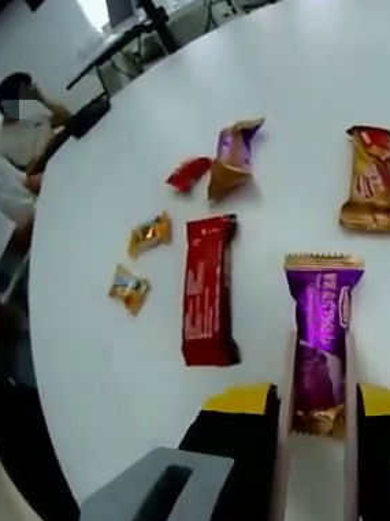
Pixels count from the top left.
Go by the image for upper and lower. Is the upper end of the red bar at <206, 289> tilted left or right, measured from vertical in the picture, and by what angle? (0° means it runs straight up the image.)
Right by 1 deg
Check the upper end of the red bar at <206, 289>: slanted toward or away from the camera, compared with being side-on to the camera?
Away from the camera
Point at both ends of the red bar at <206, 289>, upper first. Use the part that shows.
<211, 213> and <207, 366>
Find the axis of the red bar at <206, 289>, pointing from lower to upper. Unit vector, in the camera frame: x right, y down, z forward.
(0.07, -0.88, 0.46)
